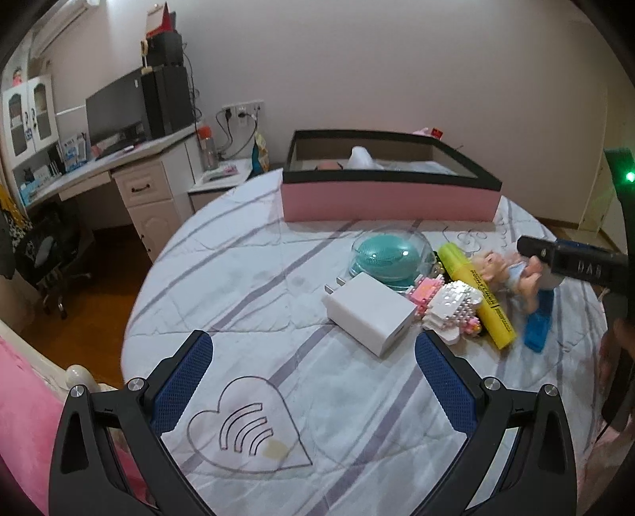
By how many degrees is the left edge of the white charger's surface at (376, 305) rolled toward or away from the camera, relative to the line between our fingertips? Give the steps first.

Normal (right, down, forward): [-0.02, -0.79, -0.61]
Line between the fingertips: [1.00, 0.01, 0.04]
Result: 3 degrees away from the camera.

